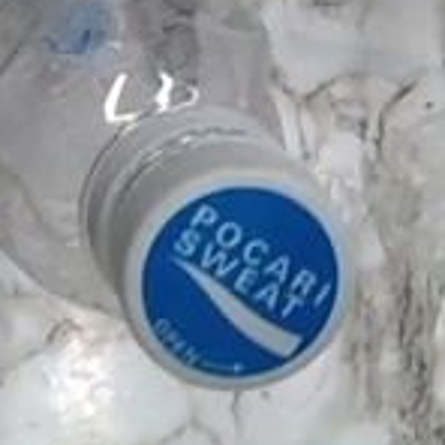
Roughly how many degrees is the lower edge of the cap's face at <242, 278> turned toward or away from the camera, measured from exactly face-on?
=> away from the camera by 23°
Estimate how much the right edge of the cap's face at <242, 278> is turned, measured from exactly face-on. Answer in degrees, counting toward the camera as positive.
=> -13
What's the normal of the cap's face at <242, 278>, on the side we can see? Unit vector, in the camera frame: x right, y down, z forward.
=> [0.19, 0.34, -0.92]
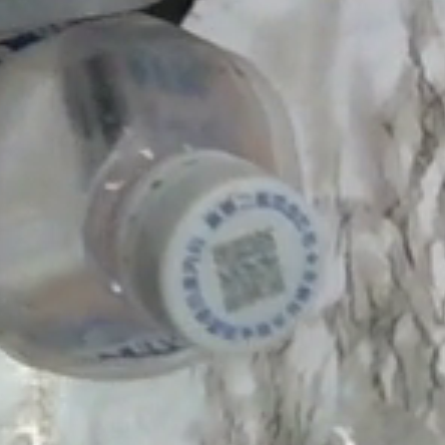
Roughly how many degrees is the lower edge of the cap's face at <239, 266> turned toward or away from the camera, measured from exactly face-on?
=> away from the camera by 19°
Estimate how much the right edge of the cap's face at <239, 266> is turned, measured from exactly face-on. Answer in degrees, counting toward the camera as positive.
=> -26
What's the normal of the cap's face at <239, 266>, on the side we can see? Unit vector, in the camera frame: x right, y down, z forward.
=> [0.41, 0.26, -0.88]
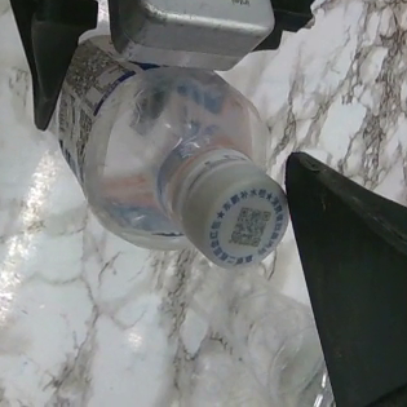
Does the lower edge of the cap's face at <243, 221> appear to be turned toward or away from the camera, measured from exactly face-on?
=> away from the camera
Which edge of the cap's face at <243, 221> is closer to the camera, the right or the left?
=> the left edge
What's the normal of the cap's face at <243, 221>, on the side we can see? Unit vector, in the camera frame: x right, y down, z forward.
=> [0.42, 0.45, -0.79]
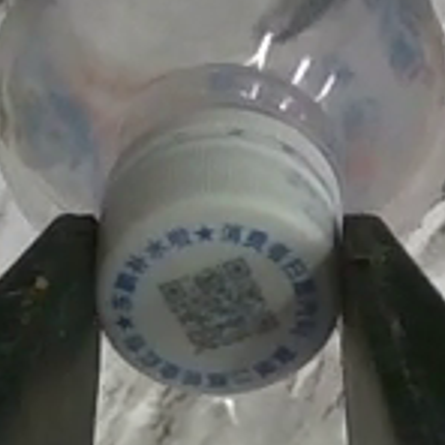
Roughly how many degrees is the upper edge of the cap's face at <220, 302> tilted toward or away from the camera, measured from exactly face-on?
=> toward the camera by 41°
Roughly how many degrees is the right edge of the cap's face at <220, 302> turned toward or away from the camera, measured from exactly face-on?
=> 0°
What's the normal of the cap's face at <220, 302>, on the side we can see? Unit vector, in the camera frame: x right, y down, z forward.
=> [0.00, 0.61, -0.79]
